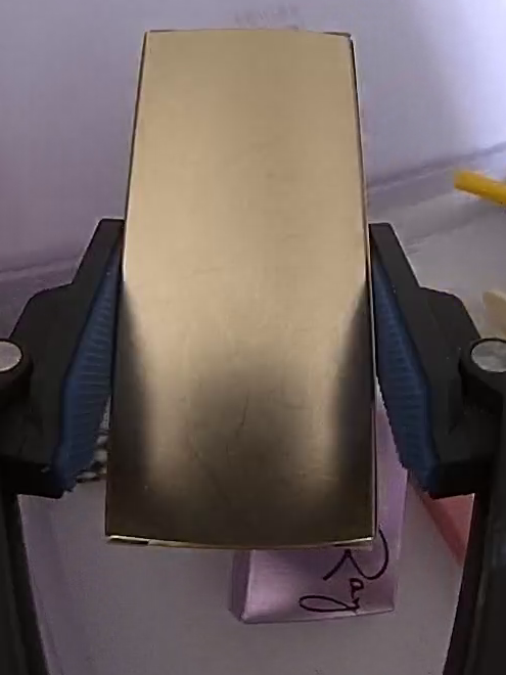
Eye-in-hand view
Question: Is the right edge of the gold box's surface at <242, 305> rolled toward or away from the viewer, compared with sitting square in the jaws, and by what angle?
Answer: 0 deg

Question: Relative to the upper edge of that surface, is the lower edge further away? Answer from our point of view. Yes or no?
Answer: no

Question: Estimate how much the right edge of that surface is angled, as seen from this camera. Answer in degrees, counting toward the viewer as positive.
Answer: -1

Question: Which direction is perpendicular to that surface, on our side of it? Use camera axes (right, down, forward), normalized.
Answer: [0.04, -0.10, -0.99]

